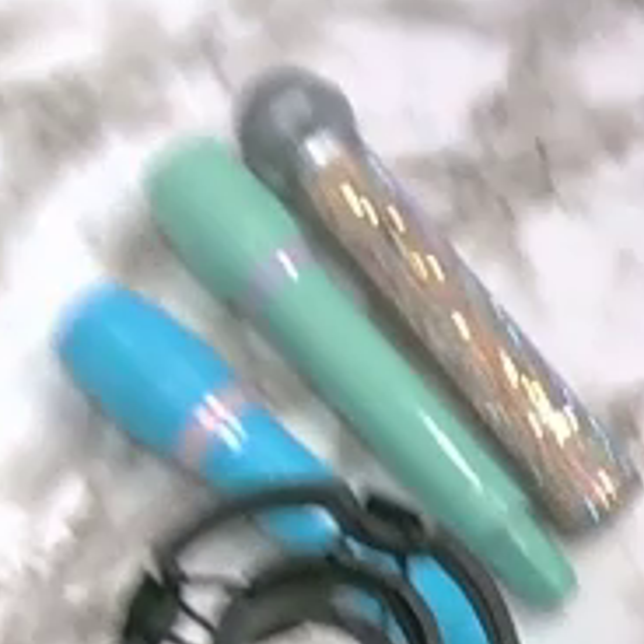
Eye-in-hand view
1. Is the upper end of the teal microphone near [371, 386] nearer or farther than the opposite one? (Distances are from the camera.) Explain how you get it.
Ends: upper [160, 158]; lower [565, 596]
Axis, lower to upper (right, down, forward): [-0.65, -0.71, 0.28]
Result: farther
